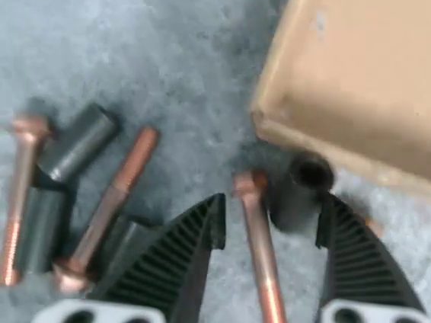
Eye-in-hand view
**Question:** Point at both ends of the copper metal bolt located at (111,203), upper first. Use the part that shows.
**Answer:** (153,128) and (63,292)

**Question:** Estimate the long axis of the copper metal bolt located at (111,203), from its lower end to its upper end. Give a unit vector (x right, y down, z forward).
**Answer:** x=0.44, y=-0.89, z=0.10

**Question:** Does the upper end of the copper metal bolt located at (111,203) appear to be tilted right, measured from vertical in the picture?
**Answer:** yes

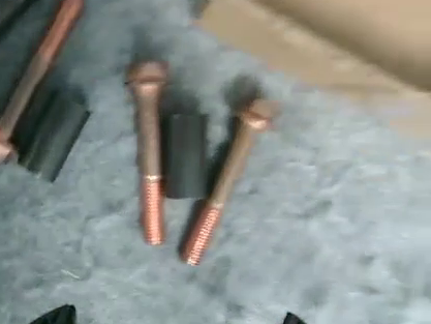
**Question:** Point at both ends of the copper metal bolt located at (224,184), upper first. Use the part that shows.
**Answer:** (263,98) and (189,264)

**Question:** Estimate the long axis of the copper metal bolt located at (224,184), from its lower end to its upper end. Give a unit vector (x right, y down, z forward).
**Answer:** x=0.38, y=-0.92, z=-0.03

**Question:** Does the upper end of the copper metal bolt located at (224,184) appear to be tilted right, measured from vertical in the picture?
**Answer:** yes

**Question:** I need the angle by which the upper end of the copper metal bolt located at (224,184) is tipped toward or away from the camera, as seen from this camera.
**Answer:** toward the camera by 4 deg

